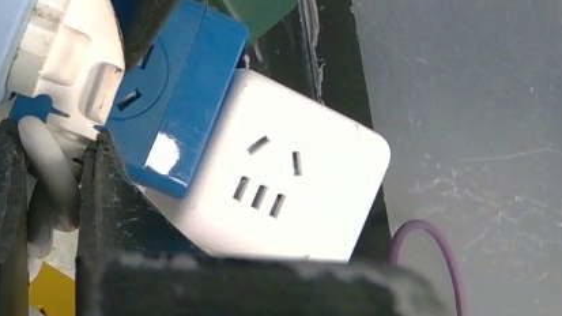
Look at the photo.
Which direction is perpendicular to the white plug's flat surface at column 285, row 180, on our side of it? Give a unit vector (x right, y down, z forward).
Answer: [0.40, 0.07, -0.91]
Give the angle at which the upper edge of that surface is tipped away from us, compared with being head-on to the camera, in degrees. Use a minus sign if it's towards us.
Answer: -7
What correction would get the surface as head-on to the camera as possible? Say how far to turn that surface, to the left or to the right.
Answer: Turn it to the left by 24°.
